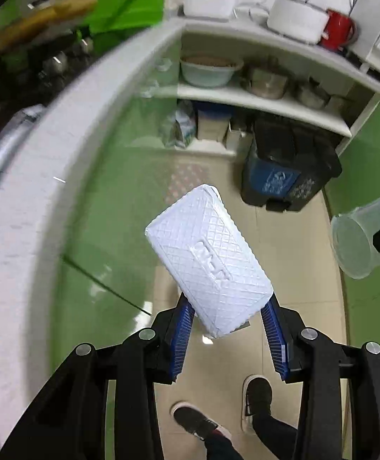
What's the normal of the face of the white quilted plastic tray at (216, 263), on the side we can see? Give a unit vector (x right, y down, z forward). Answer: (-0.12, -0.12, -0.99)
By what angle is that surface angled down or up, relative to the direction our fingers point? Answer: up by 20°
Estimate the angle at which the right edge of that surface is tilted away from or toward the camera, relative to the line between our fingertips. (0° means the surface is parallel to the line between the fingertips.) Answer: away by 2°
